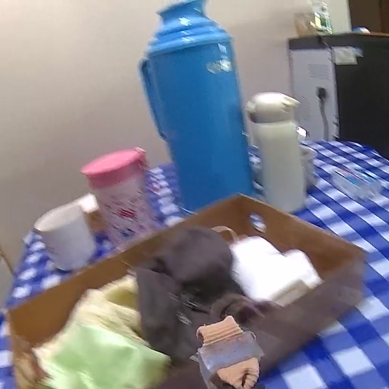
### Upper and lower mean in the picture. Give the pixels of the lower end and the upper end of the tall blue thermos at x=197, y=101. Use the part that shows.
x=224, y=202 and x=171, y=2

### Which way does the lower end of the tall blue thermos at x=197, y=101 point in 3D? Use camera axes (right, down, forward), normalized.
[0.27, 0.91, 0.31]

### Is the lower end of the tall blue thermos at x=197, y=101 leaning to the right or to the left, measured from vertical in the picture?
right

